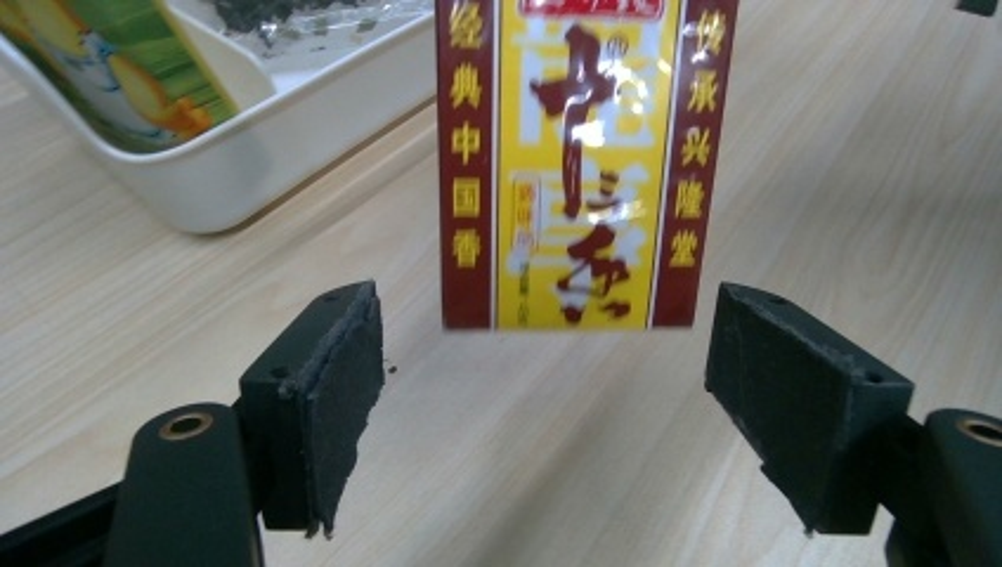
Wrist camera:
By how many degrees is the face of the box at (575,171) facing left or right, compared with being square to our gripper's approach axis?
Right by 1 degree.
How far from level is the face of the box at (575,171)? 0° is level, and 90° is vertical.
49 degrees.
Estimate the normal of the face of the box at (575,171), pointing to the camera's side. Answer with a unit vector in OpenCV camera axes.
(0.01, 0.23, -0.97)
